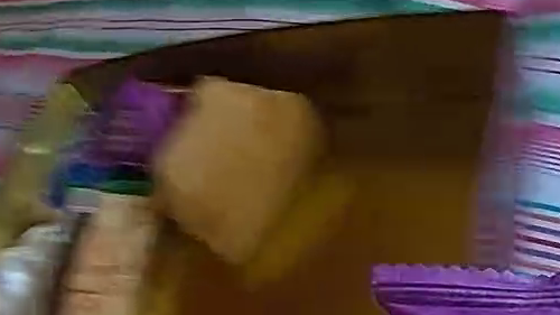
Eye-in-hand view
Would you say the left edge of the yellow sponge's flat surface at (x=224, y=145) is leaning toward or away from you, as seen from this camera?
Away

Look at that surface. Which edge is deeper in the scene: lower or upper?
Upper

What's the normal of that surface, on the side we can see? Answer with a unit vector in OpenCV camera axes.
x=-0.37, y=-0.47, z=-0.81

